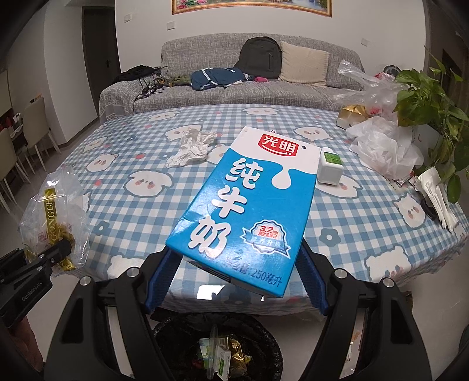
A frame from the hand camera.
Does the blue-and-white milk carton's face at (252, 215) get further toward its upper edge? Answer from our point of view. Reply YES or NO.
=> YES
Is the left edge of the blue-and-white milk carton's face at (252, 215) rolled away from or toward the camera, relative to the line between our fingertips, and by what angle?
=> 1° away from the camera
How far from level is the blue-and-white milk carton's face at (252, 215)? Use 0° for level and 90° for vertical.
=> 10°
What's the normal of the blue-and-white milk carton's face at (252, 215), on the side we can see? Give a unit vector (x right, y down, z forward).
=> x=-0.03, y=-0.59, z=-0.81
